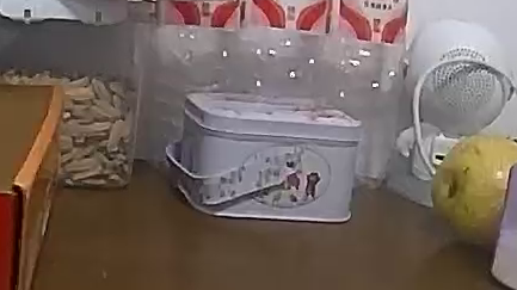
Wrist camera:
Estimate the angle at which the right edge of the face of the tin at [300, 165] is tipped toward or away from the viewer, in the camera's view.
away from the viewer by 22°
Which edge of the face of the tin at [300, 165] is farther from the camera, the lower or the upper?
the lower edge
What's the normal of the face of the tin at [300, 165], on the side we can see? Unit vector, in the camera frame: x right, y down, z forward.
(0.32, 0.17, -0.93)
